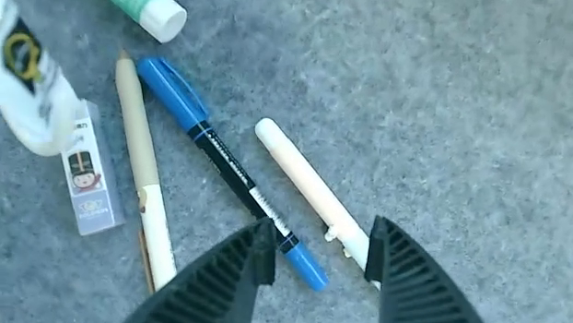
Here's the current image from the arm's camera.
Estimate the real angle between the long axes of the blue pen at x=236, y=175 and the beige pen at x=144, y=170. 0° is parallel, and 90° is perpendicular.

26 deg.

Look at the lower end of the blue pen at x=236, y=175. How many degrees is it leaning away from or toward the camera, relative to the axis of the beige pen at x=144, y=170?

0 deg.

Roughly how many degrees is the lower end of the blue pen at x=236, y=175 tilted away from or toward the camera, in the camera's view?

Toward by 5 deg.

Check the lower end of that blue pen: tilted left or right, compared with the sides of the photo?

Right.

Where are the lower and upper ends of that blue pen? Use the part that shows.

x=323, y=287 and x=144, y=57

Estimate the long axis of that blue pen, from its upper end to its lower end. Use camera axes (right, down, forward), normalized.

x=0.62, y=0.79, z=-0.03

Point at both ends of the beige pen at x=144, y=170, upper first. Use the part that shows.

x=122, y=51 and x=166, y=287

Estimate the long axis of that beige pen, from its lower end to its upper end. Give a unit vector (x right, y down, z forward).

x=-0.22, y=-0.97, z=0.08

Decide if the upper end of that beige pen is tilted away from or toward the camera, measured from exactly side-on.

Away.

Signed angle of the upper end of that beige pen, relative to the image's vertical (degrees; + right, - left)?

-11

